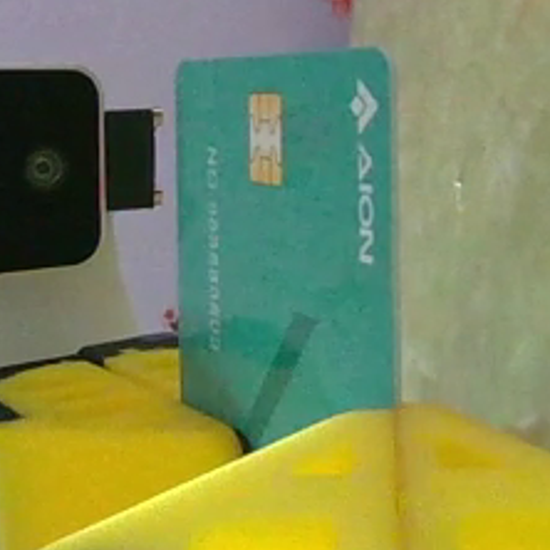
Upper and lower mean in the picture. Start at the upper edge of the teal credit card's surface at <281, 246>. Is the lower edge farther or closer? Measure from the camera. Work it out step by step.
Normal (right, down, forward): [-0.80, 0.18, -0.57]
Result: farther

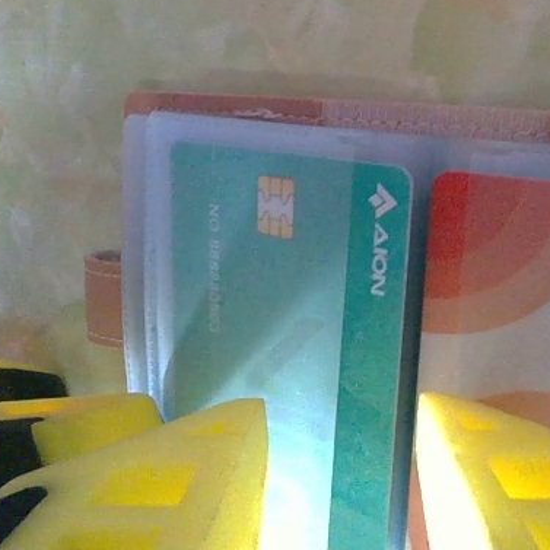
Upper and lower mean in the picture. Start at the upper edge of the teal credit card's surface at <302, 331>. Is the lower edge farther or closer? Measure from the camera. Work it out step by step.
Normal (right, down, forward): [-0.62, 0.21, -0.75]
Result: farther

